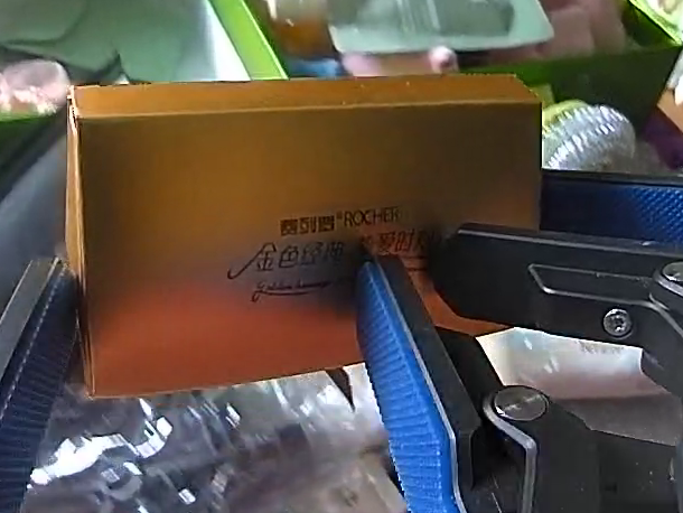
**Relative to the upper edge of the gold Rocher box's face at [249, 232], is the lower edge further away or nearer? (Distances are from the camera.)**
further away

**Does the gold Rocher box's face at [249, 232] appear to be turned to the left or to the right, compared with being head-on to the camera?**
right

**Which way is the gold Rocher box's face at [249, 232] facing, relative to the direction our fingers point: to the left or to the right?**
right

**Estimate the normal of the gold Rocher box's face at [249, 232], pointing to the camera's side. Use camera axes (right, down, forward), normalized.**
[0.38, 0.32, -0.87]

